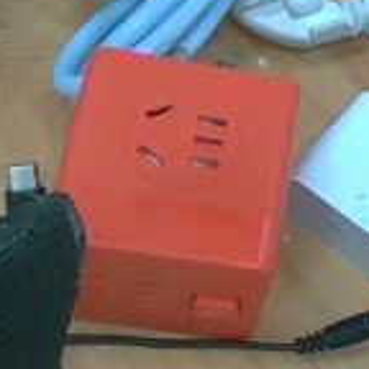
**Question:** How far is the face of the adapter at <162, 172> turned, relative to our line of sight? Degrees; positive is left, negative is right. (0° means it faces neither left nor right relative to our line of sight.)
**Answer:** -3

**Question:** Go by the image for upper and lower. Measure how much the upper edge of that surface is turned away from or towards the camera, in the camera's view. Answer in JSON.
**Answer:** {"direction": "away", "degrees": 26}

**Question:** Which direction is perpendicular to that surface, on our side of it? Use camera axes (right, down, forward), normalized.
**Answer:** x=0.06, y=-0.43, z=-0.90

